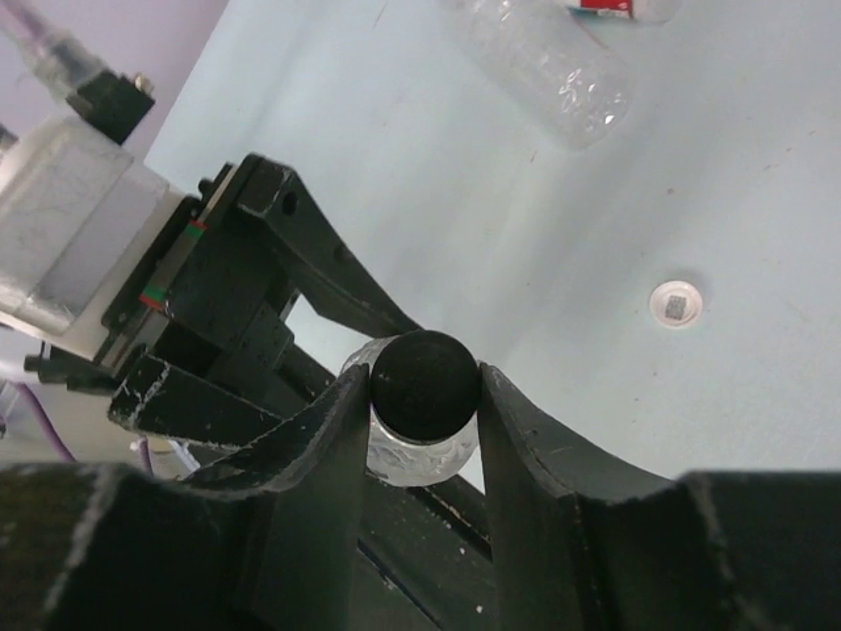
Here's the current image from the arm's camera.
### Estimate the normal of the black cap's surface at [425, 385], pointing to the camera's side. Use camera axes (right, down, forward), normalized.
(0.03, -0.22, -0.98)

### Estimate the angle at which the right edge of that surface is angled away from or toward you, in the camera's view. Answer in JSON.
{"direction": "away", "degrees": 2}

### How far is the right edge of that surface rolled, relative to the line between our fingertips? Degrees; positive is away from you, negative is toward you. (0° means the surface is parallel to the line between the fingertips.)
3

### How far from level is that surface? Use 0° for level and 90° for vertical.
29°

